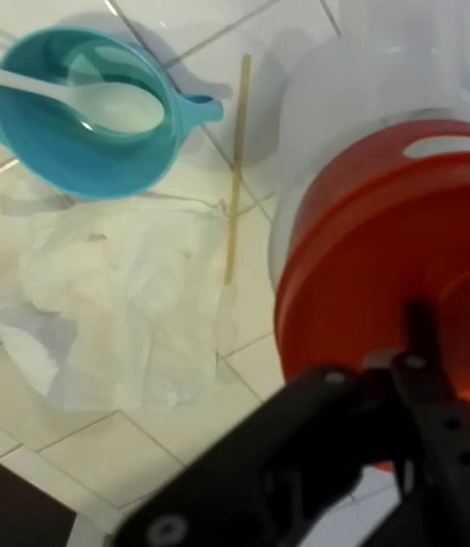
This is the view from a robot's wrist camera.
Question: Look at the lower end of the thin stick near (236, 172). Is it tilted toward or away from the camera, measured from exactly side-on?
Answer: Away from the camera.

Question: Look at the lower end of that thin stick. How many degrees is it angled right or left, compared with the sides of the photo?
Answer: 4 degrees left.

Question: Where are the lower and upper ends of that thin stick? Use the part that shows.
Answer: (228, 284) and (246, 53)

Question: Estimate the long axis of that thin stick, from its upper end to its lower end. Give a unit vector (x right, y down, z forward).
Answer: (-0.07, 0.84, 0.53)

